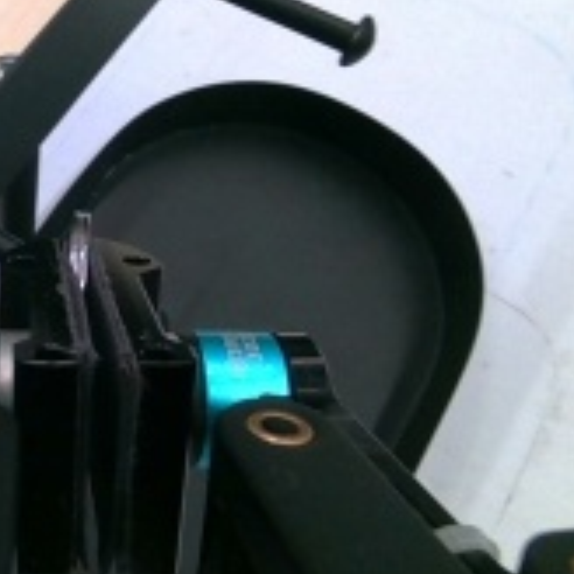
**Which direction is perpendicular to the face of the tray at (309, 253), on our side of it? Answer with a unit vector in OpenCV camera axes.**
(0.27, -0.35, -0.90)

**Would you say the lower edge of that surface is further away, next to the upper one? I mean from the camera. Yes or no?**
no

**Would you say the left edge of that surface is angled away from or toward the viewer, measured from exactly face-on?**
toward

